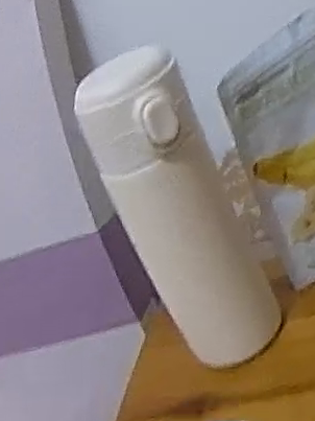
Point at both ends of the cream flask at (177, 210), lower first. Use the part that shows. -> (252, 357) and (115, 57)
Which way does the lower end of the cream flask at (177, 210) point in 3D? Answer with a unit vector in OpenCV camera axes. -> x=0.42, y=0.80, z=0.42
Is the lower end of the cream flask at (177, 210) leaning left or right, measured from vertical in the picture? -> Right.
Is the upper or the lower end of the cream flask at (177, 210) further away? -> The lower end.
